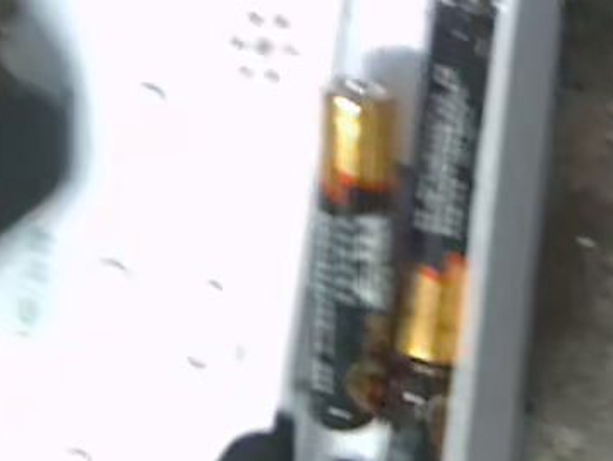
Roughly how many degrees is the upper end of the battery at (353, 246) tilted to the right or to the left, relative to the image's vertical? to the right by 4 degrees
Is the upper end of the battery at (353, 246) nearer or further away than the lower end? nearer
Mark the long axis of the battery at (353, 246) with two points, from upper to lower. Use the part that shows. (364, 78) and (342, 429)
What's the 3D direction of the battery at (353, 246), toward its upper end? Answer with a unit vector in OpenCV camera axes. (0.05, -0.99, -0.13)
